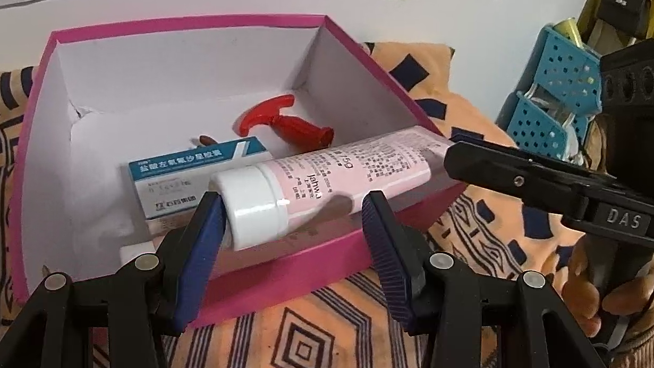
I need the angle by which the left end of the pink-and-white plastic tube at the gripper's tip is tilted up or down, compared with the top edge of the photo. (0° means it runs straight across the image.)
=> Down by 18°
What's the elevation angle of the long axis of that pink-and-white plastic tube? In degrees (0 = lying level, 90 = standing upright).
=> 4°
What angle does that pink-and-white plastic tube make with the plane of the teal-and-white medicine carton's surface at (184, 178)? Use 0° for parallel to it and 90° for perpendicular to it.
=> 1°
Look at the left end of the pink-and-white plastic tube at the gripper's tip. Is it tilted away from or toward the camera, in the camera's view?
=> Toward the camera
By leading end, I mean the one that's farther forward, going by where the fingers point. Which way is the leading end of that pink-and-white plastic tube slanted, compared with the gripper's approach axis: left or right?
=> Right
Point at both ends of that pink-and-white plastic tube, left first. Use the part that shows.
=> (218, 215) and (449, 141)
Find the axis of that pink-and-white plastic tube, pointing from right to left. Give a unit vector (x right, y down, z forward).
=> (-0.80, 0.25, -0.55)
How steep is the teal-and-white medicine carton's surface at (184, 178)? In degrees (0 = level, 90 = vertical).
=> 11°
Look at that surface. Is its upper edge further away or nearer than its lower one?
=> Further away
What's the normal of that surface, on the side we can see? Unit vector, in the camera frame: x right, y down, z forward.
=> (0.24, -0.73, -0.64)
